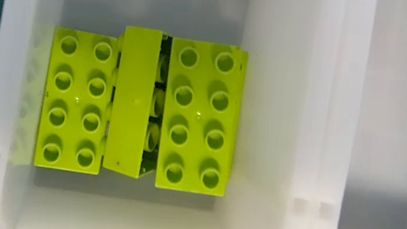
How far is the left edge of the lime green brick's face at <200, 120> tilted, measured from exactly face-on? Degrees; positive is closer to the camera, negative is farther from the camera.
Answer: 10
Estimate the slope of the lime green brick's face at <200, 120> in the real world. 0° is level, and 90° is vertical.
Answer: 5°
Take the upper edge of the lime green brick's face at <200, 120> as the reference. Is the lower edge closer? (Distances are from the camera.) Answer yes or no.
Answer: No
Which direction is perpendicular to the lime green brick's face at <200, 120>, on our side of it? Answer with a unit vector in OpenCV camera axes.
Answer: [0.18, 0.13, -0.98]
